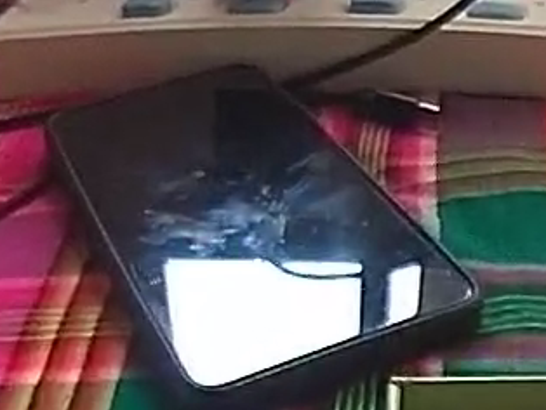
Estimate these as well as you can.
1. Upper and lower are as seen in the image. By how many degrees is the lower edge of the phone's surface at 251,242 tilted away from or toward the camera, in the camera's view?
57 degrees toward the camera
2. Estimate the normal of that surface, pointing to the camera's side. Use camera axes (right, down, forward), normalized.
x=-0.06, y=-0.86, z=-0.51
